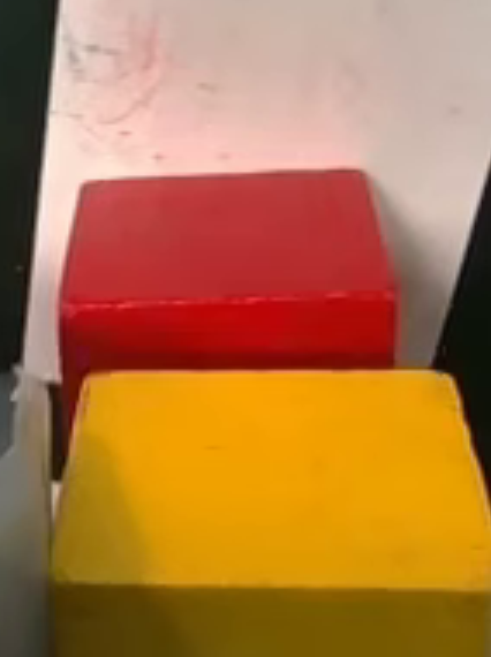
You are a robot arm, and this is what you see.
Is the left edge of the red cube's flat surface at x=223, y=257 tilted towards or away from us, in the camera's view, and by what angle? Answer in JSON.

{"direction": "away", "degrees": 4}

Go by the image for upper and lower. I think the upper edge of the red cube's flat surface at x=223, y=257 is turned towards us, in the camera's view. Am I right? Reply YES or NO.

NO

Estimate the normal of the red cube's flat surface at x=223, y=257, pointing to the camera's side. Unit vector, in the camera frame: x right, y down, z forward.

(-0.02, -0.88, -0.47)

